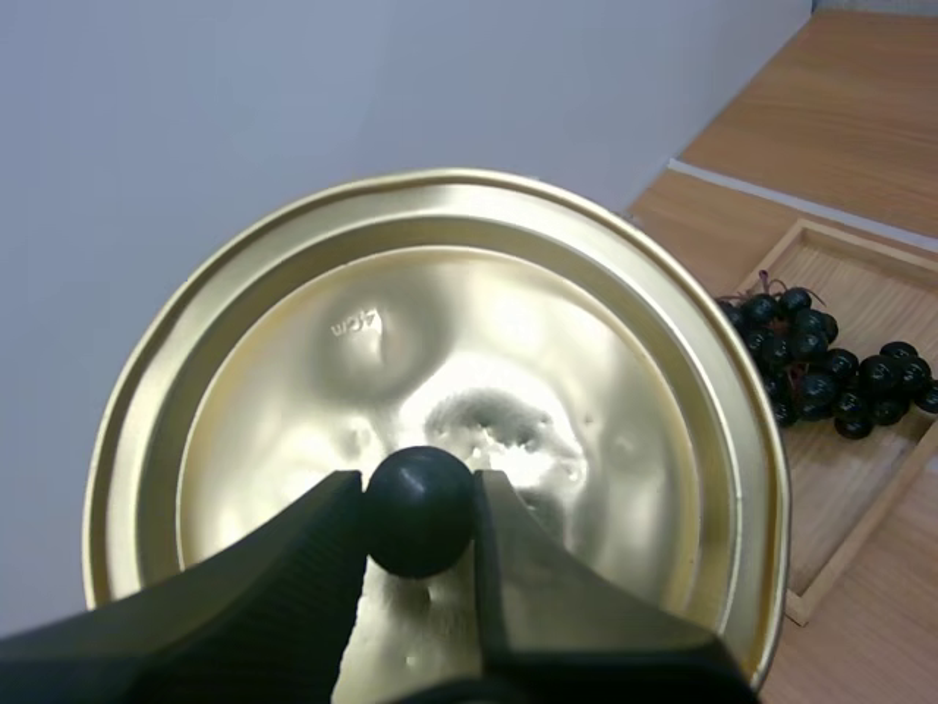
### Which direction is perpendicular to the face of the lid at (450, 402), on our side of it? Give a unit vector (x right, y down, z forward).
[-0.10, -0.15, -0.98]

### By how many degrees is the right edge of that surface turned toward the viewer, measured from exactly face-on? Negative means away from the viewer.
8

